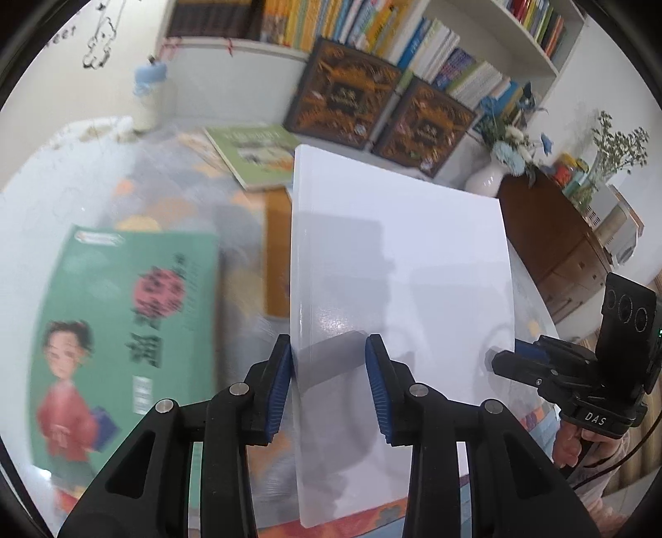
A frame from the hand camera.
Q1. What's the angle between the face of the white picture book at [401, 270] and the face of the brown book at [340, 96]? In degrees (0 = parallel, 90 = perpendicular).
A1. 62 degrees

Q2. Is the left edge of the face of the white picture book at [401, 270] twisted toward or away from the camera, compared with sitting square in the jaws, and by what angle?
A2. toward the camera by 12 degrees

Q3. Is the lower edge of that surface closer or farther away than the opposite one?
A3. closer

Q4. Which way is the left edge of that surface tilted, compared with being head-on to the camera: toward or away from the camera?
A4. toward the camera

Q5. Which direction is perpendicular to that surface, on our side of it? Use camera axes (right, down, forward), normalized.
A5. [0.23, -0.15, -0.96]

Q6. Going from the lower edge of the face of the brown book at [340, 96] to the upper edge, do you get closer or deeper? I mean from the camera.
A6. closer

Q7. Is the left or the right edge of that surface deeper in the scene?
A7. the right edge

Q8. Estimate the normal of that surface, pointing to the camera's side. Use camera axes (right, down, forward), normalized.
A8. [0.16, 0.80, -0.58]

